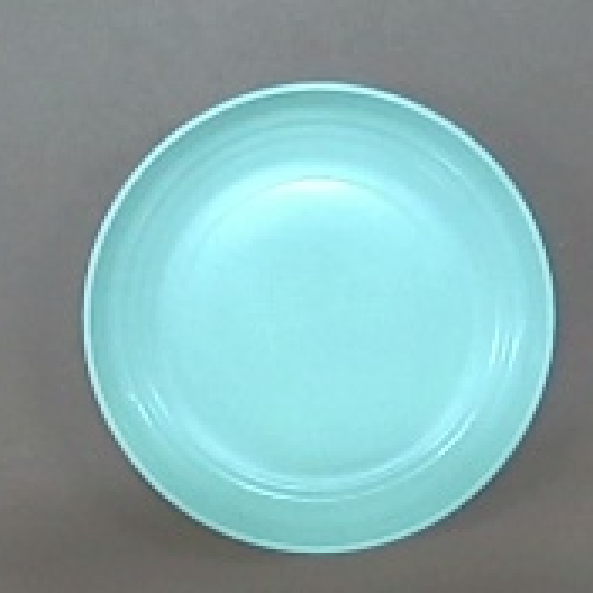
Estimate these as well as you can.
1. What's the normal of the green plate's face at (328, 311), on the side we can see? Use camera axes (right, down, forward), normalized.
x=0.02, y=0.08, z=-1.00
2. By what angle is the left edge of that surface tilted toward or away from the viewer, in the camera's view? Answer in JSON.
{"direction": "toward", "degrees": 3}
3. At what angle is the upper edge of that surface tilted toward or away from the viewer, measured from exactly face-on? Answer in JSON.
{"direction": "toward", "degrees": 5}
